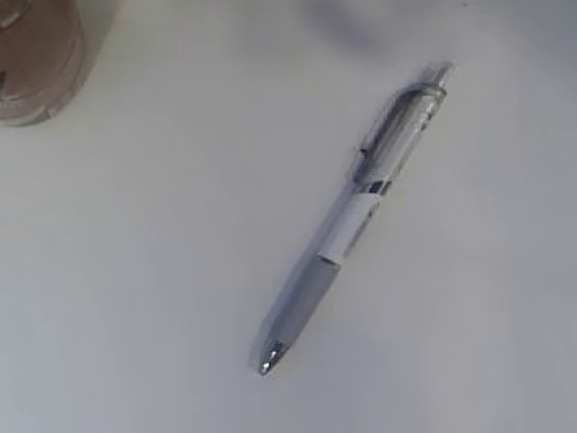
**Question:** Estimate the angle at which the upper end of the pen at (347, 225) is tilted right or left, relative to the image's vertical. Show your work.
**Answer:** Ends: upper (442, 60); lower (262, 373)
Result: 30° right

